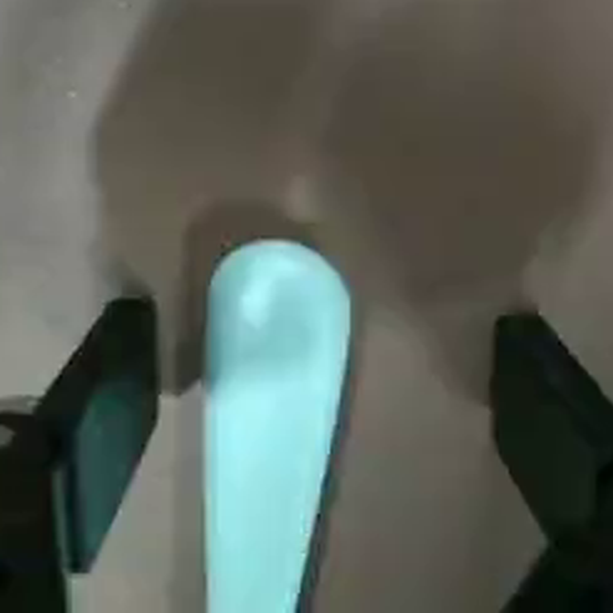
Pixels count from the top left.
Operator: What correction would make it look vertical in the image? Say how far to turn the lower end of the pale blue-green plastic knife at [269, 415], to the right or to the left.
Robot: turn it 4 degrees to the right
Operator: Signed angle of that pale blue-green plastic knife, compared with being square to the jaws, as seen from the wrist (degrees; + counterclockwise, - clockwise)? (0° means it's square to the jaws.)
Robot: -6
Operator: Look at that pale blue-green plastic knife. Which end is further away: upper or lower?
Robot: the lower end
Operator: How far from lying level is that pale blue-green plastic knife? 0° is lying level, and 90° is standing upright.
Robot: 1 degree
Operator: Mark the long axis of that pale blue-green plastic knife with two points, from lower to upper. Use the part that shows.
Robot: [255, 612] and [282, 241]
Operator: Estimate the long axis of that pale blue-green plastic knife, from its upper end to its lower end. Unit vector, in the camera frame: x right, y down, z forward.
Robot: x=-0.06, y=0.83, z=0.55
